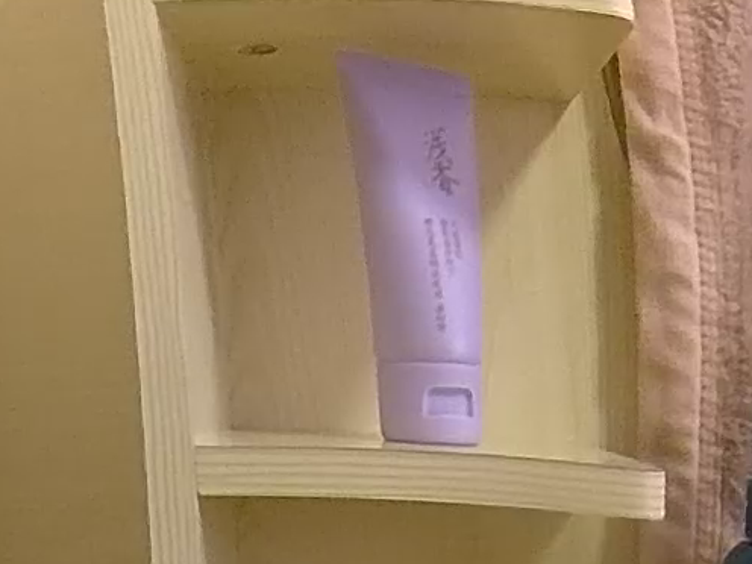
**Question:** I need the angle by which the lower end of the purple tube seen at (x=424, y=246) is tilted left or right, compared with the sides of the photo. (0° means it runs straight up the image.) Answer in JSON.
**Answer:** {"direction": "right", "degrees": 4}

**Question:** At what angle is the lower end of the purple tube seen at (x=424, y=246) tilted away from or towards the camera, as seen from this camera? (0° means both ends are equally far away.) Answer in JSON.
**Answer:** {"direction": "towards", "degrees": 12}

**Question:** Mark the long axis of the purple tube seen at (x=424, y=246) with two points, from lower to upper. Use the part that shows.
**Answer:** (x=432, y=443) and (x=404, y=51)

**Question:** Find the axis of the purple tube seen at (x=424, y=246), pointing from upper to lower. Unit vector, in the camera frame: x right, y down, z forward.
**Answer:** [0.02, 0.98, -0.18]

